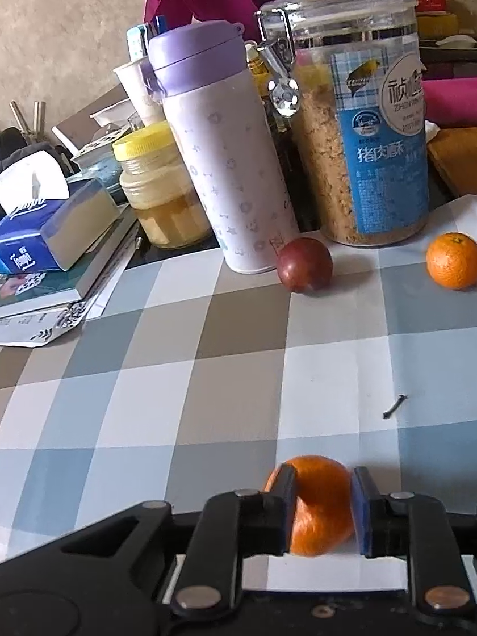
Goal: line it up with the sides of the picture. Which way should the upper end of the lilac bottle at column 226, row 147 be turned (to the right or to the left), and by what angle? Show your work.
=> Ends: upper column 187, row 24; lower column 268, row 272
Result: turn it 18° right
